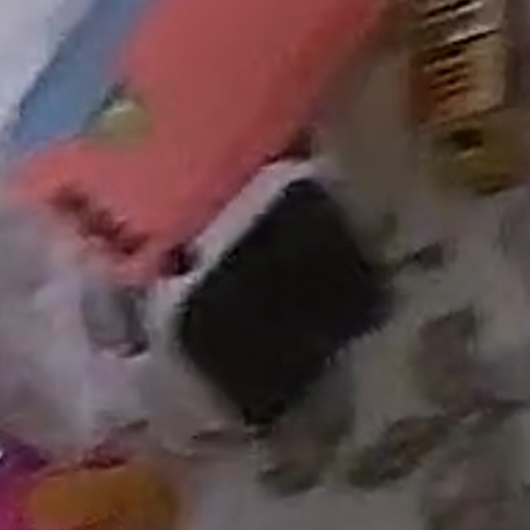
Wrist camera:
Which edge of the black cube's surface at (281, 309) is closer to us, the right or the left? The left edge
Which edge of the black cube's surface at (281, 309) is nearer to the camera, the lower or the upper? The upper edge
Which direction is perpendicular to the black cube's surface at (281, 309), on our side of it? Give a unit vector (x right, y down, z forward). (0.50, 0.39, -0.77)
